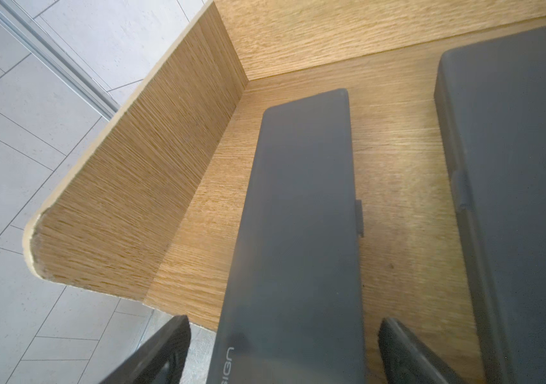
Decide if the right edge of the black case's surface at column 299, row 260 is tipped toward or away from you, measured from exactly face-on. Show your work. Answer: Normal (right, down, forward): (-0.39, -0.54, -0.75)
Result: Toward
